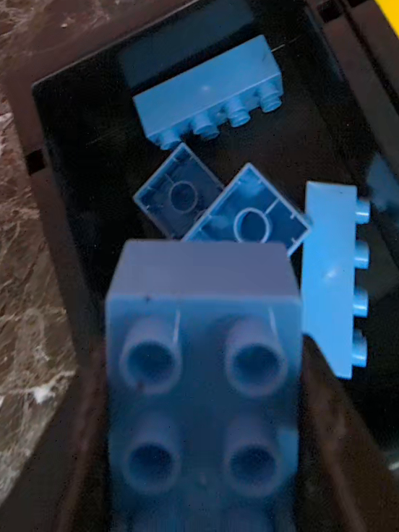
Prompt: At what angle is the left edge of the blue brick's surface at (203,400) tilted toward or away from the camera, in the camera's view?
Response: 0°

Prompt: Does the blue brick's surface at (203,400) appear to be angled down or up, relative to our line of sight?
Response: down

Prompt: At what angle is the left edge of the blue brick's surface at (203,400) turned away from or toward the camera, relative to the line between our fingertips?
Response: 1° away

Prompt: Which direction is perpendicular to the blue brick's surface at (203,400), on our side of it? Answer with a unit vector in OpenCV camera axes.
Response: [-0.01, 0.31, -0.95]

